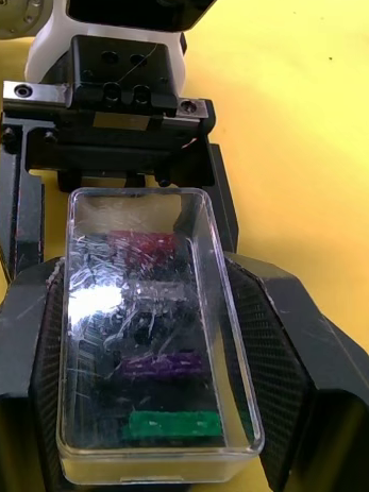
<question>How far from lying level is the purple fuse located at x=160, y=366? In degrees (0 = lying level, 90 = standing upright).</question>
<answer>4 degrees</answer>
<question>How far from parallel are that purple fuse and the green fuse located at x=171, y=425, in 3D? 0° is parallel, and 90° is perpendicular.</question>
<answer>5 degrees</answer>
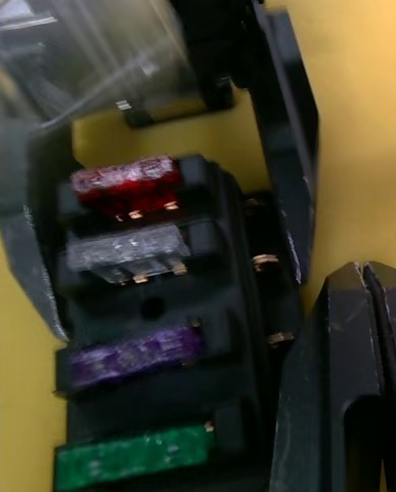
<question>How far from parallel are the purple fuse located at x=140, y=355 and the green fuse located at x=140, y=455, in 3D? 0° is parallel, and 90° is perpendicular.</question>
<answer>6 degrees</answer>
